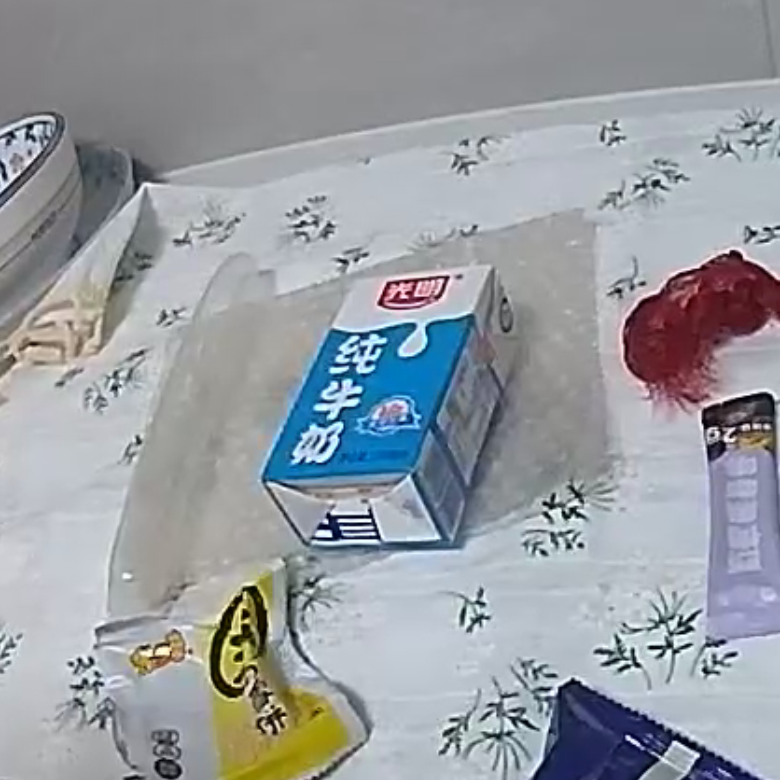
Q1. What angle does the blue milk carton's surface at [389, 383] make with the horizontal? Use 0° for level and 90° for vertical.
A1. 1 degree

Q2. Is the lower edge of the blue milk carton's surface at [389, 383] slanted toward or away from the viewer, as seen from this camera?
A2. Toward

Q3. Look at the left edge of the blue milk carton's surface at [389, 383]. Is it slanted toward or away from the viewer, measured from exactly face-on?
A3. Away

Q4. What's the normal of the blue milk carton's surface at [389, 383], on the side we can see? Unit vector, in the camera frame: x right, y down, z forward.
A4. x=-0.38, y=-0.71, z=-0.59

